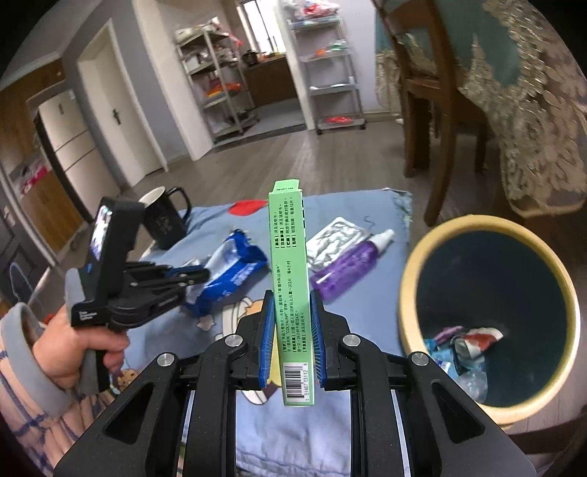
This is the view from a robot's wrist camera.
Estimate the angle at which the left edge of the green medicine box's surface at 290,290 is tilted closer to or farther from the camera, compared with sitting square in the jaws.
Farther by 7 degrees
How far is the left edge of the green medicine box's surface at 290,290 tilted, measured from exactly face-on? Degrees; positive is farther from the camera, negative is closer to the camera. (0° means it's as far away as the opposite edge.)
8
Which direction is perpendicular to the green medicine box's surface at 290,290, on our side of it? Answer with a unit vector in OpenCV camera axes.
(-0.12, -0.04, -0.99)
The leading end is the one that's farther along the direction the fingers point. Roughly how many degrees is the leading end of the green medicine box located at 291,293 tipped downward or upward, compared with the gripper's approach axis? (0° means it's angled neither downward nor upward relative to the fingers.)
Up by 73 degrees
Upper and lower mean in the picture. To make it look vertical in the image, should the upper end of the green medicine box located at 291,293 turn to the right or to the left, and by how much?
Turn it right by 4 degrees
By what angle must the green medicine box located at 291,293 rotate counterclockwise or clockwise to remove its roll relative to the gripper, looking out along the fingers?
Turn it CW by 5 degrees
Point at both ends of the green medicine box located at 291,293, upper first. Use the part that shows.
283,179 and 300,405
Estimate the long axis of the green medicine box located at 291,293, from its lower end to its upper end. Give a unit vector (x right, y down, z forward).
(-0.07, -1.00, 0.05)
